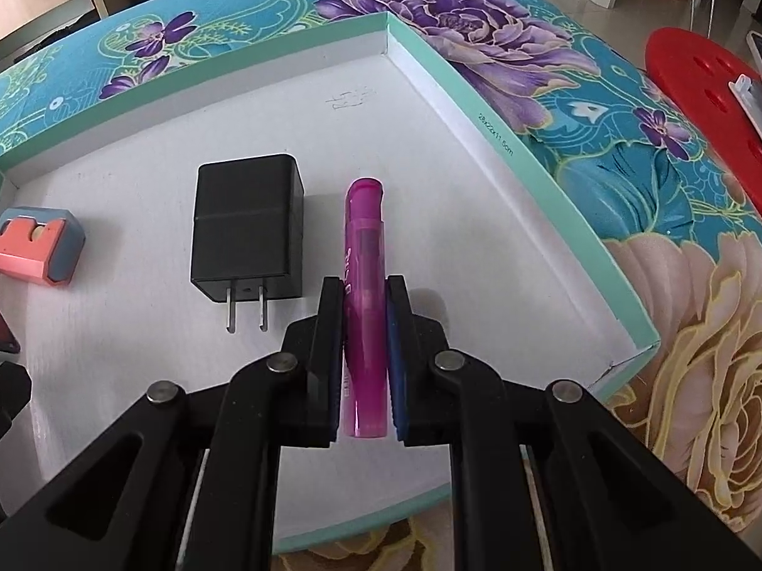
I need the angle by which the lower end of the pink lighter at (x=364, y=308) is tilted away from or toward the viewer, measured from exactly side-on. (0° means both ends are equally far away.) toward by 17 deg
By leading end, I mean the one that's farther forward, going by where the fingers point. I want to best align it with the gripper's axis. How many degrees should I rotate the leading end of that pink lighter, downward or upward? turn it down by 43 deg
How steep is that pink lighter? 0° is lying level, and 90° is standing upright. 4 deg
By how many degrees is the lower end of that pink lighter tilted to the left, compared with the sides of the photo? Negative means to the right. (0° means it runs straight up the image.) -1
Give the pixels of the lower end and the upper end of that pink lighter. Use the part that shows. (x=367, y=437) and (x=362, y=178)
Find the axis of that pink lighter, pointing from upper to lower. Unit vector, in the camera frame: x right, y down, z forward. (0.04, 0.95, -0.31)
